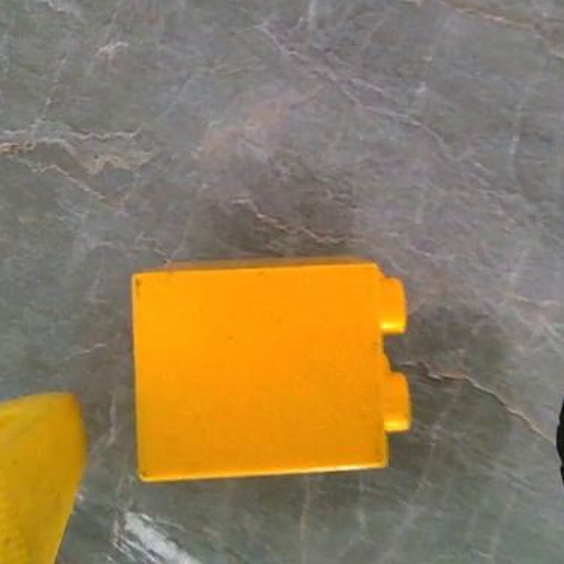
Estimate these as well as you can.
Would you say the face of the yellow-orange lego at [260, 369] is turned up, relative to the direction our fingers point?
Yes.
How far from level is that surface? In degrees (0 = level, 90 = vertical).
2°.
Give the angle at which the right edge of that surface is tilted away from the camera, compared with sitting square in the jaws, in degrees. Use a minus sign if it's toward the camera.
5
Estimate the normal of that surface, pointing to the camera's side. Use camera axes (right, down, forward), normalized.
(0.02, 0.06, -1.00)
